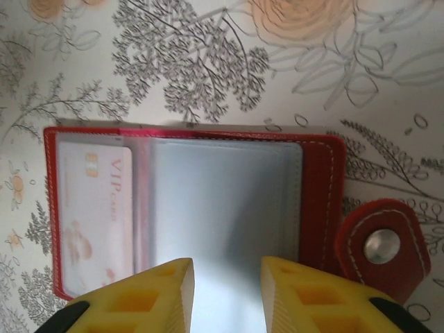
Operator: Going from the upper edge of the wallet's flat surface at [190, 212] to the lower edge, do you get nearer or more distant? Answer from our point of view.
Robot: more distant
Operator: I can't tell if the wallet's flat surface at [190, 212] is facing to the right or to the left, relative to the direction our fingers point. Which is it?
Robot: left
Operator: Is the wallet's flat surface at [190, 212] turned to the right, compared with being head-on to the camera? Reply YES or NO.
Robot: NO
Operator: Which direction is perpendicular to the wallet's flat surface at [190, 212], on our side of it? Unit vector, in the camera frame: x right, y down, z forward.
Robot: [-0.43, 0.09, -0.90]
